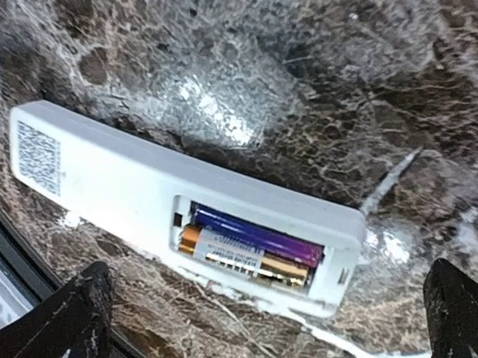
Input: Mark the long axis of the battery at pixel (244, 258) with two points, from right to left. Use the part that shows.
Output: (308, 279) and (181, 234)
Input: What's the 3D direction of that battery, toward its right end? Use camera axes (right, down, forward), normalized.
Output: x=0.94, y=0.34, z=-0.07
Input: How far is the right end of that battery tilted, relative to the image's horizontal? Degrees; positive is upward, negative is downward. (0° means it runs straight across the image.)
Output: -19
